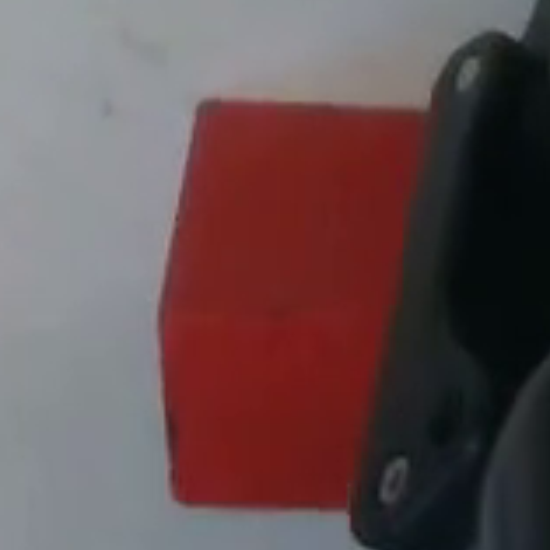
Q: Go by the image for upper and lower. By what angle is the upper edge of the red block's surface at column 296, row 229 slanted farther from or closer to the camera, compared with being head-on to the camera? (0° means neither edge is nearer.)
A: farther by 43°
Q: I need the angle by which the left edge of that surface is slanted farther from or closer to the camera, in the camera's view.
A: farther by 2°
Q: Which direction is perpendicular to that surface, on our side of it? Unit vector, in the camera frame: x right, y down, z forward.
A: x=-0.03, y=-0.67, z=-0.74
